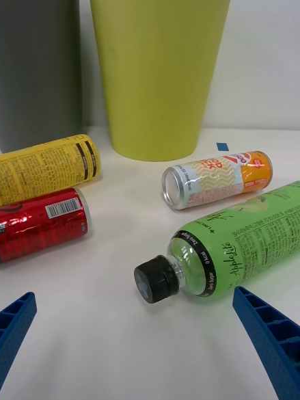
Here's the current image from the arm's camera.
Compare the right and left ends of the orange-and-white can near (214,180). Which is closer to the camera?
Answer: the left end
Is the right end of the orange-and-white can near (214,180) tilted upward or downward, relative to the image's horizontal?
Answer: upward
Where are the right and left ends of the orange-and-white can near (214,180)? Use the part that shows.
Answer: (271,164) and (163,194)
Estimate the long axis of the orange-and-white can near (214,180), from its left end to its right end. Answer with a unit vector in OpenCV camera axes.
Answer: (0.91, -0.25, 0.33)
